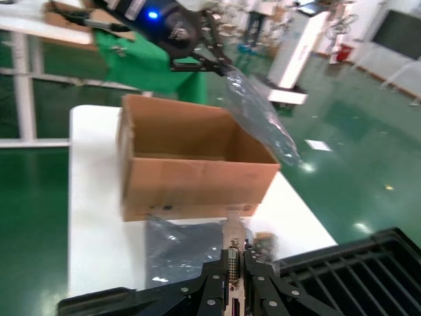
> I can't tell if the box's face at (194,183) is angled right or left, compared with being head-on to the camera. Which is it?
right
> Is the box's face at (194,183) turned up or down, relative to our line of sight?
down
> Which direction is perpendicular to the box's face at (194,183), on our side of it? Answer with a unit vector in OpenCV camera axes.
x=0.28, y=0.62, z=-0.73
